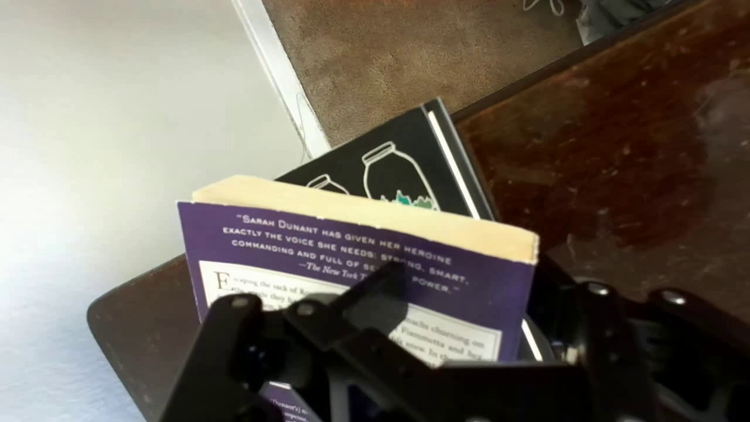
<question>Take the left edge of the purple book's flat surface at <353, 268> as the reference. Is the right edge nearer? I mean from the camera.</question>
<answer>yep</answer>
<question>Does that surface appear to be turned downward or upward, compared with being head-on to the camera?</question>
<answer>downward</answer>
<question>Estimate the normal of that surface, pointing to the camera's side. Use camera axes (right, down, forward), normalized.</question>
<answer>[-0.34, 0.34, -0.88]</answer>
